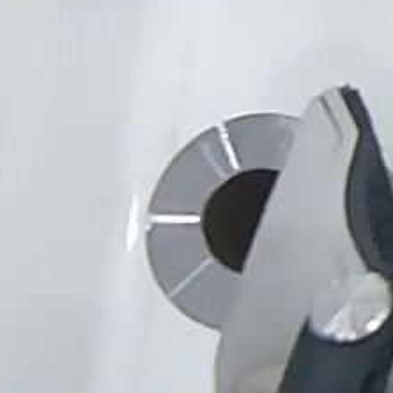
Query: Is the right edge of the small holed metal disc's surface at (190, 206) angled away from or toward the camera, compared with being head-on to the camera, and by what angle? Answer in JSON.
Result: {"direction": "toward", "degrees": 27}
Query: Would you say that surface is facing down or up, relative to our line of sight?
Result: Up.
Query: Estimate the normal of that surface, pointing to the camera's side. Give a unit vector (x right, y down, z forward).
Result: (-0.44, -0.15, -0.89)
